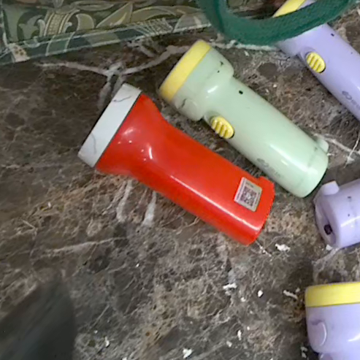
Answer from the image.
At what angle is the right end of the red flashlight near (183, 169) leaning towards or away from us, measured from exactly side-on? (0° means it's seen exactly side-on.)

10° away.

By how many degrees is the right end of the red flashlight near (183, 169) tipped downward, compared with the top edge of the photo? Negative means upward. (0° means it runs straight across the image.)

32

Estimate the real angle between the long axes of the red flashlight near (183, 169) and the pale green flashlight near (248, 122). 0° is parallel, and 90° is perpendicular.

8°.

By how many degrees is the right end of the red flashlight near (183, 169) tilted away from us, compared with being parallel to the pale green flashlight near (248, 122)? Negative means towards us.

4

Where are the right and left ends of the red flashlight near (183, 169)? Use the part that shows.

(265, 221) and (99, 116)

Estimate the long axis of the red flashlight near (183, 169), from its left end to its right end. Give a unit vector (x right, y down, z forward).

[0.84, 0.51, 0.17]

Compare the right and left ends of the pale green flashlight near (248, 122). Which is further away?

Right.

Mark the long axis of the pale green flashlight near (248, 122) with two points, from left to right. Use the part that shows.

(178, 61) and (318, 183)

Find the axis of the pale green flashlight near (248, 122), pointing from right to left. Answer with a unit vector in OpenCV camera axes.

[-0.78, -0.62, -0.11]

